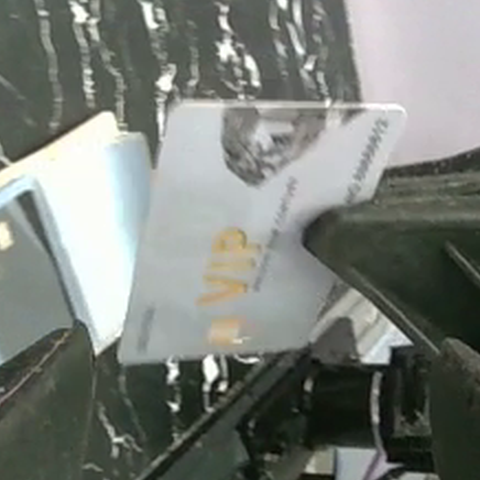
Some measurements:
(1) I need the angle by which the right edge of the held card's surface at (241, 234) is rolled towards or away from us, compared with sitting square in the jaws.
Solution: 16° away from us
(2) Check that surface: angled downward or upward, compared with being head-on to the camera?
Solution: downward
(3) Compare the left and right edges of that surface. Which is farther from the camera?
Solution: the right edge
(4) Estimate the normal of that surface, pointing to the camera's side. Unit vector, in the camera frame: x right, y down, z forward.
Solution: (0.25, 0.72, -0.65)
